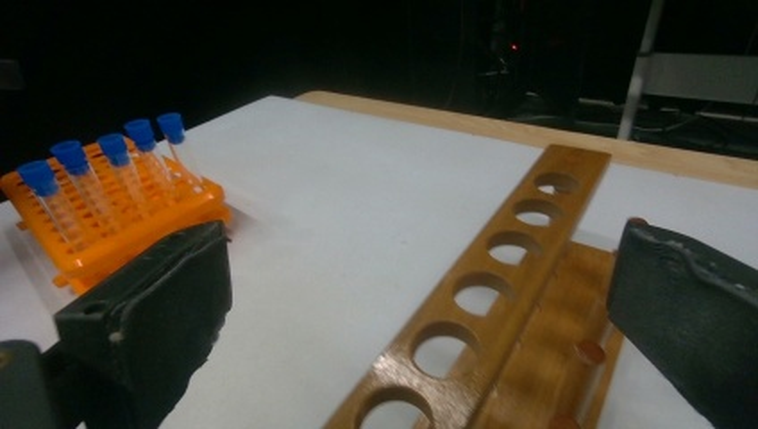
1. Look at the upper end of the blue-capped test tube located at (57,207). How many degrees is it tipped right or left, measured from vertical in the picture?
left by 32°
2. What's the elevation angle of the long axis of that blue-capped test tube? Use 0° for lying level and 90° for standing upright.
75°
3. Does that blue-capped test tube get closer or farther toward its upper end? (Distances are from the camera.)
closer
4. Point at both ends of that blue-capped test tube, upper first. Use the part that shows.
(29,162) and (82,248)
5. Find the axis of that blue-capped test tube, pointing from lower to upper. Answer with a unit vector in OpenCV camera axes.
x=0.10, y=-0.73, z=-0.67
